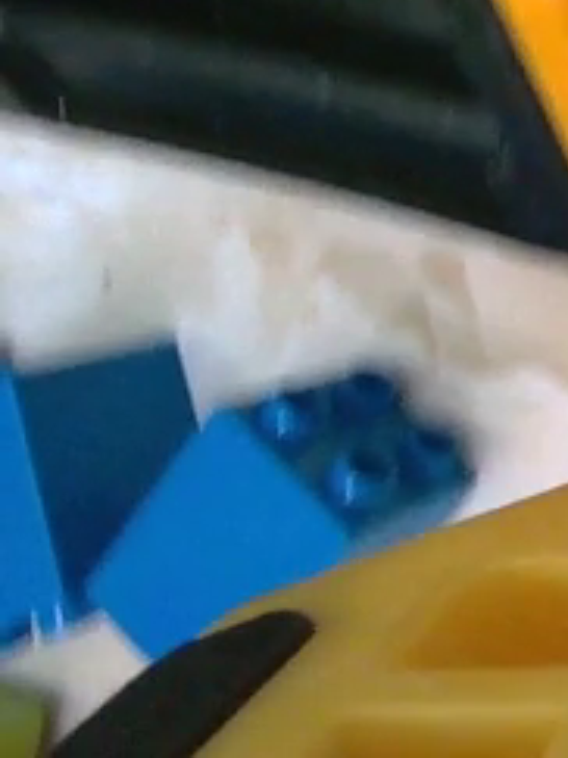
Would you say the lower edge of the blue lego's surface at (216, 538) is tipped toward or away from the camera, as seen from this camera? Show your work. Normal (right, down, forward): [-0.66, 0.14, -0.74]
Result: away
